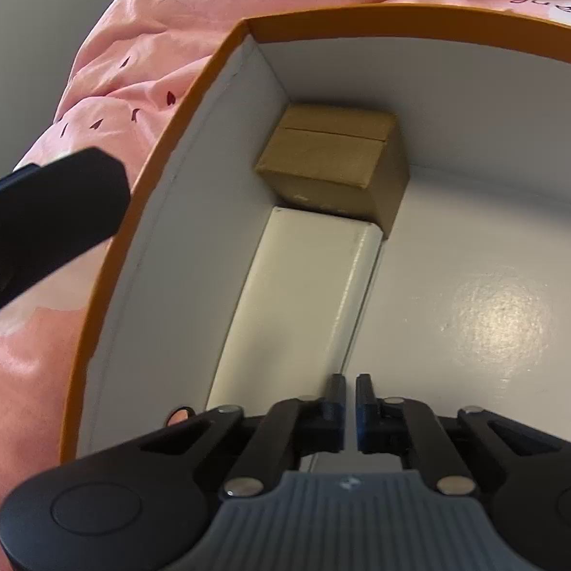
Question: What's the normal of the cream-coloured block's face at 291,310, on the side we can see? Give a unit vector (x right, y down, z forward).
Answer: [-0.43, -0.22, -0.88]

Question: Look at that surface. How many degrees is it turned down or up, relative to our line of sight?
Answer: up by 10 degrees

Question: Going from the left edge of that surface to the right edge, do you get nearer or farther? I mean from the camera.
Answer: nearer

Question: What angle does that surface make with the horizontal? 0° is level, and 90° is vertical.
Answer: 0 degrees

